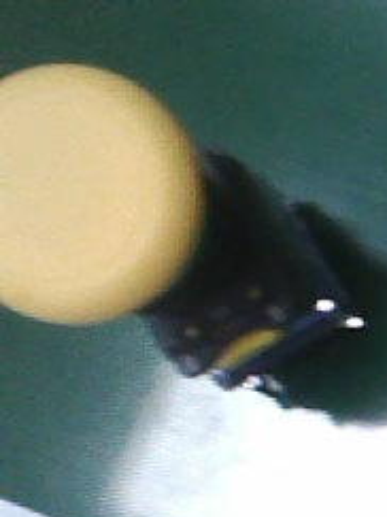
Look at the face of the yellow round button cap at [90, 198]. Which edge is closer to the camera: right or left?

the right edge

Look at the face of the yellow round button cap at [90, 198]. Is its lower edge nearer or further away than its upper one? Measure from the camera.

nearer

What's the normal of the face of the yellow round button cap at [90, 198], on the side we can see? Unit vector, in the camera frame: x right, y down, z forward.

(-0.34, -0.16, -0.93)

